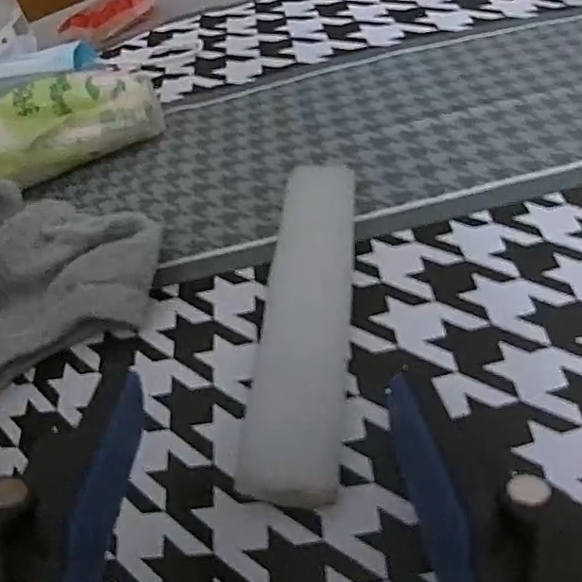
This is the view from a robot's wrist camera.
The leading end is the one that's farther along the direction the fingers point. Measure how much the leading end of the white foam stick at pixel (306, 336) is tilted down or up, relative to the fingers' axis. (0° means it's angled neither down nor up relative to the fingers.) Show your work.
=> Ends: upper (329, 164); lower (279, 506)
Axis, lower to upper (right, down, forward): (0.13, -0.78, 0.61)
Fingers: (-0.04, -0.36, 0.93)
Result: Up by 31°.
